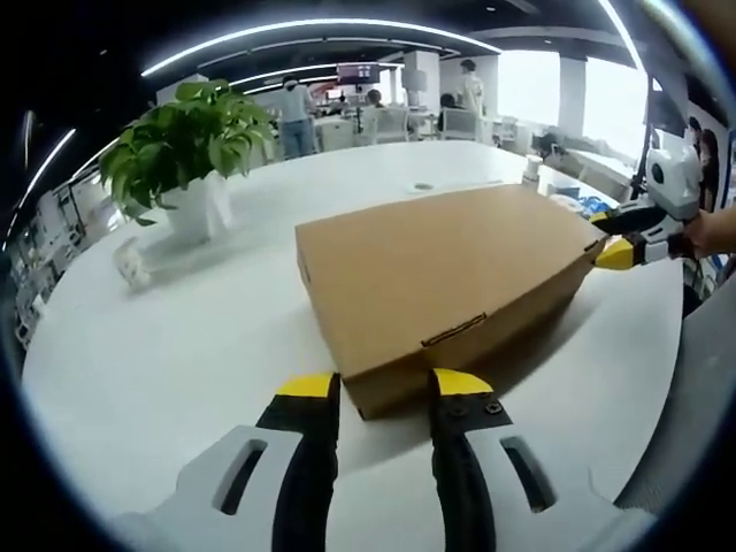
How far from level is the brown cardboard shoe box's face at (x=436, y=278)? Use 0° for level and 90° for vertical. 1°
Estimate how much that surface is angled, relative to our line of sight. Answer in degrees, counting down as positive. -48
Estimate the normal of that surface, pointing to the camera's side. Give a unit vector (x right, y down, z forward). (-0.07, -0.74, -0.66)
